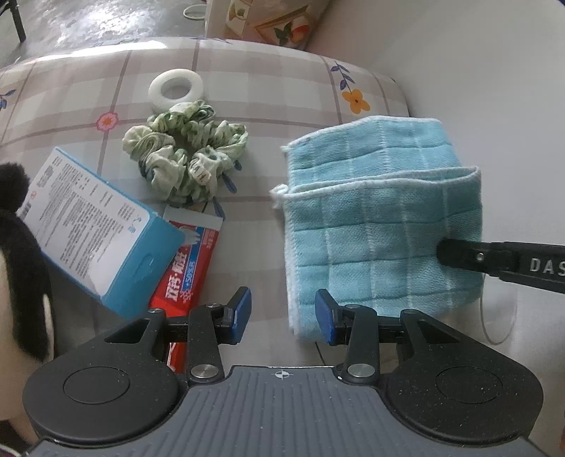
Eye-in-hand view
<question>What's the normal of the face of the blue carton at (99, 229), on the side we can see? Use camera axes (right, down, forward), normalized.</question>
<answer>[0.31, -0.27, -0.91]</answer>
